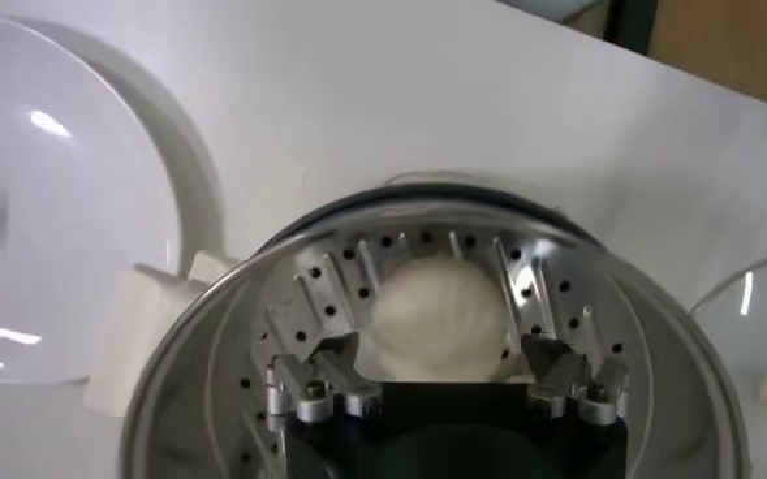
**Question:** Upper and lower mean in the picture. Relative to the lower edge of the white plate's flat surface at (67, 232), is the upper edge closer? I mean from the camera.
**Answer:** Yes

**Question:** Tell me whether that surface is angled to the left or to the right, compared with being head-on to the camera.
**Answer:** Left

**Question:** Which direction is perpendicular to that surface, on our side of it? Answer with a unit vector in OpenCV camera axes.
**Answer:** [-0.11, 0.24, -0.96]

